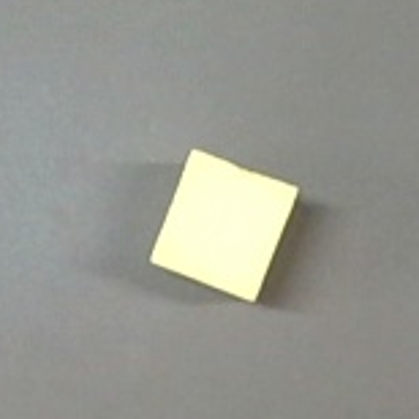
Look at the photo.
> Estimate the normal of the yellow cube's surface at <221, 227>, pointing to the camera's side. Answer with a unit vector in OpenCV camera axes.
(-0.02, -0.09, -1.00)
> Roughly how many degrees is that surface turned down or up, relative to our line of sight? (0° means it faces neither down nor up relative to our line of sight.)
4 degrees up.
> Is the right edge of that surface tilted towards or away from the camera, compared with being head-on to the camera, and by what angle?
1 degree towards.
